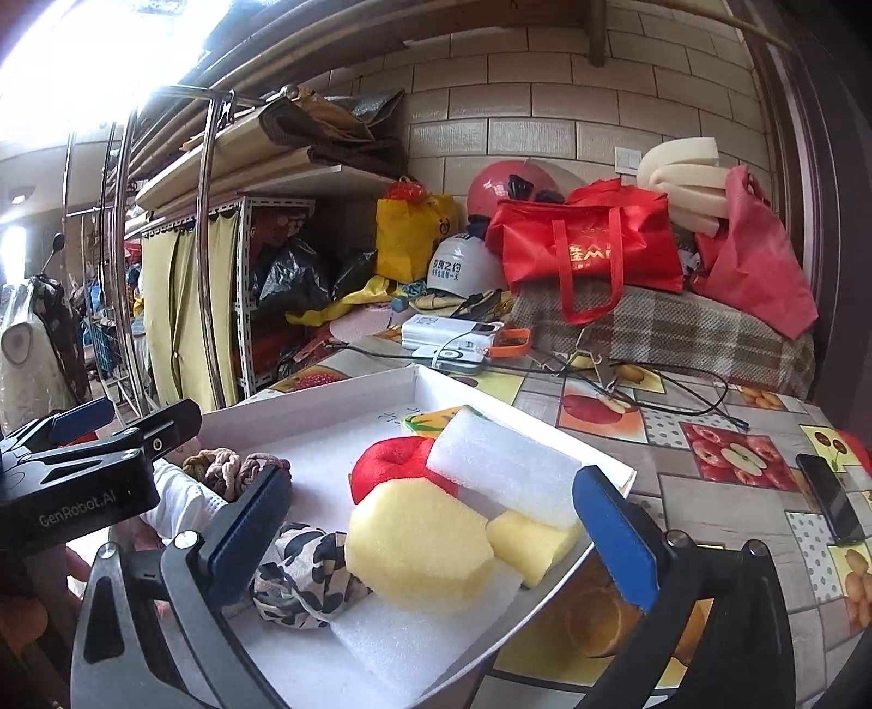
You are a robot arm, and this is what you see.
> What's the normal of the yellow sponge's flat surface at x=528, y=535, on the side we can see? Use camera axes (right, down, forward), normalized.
(0.03, -0.92, -0.40)
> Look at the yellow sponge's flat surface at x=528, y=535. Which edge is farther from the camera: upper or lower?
The upper edge.
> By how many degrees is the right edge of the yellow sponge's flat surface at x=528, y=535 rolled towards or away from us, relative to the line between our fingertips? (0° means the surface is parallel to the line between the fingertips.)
Away from us by 1 deg.
